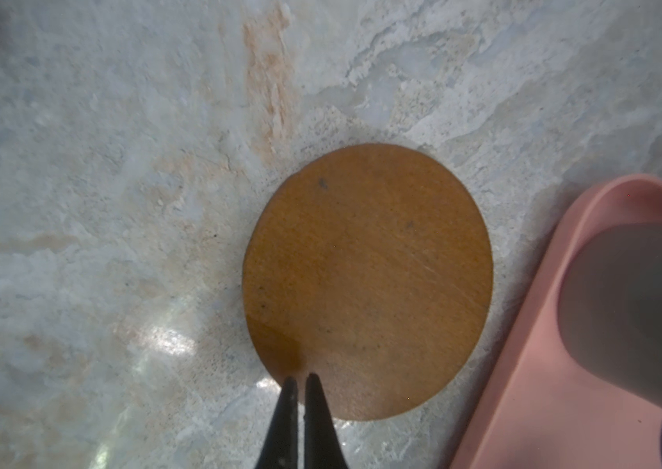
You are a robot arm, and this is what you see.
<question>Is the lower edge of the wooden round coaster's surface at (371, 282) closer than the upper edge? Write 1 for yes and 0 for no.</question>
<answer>0</answer>
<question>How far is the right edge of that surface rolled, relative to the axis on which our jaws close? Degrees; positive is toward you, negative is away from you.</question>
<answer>-8</answer>
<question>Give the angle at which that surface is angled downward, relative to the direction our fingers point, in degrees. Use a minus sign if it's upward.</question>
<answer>-22</answer>
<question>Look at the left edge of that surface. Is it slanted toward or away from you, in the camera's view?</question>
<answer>Toward</answer>
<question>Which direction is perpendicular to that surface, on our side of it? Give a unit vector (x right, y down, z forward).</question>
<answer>(0.26, 0.08, -0.96)</answer>
